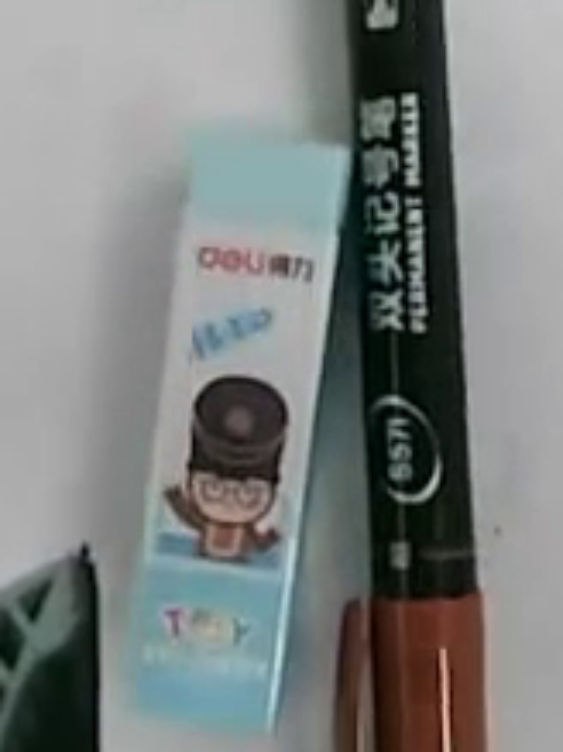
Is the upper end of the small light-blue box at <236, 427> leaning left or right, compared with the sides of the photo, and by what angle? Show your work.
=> Ends: upper <278, 139>; lower <193, 723>
Result: right by 8 degrees
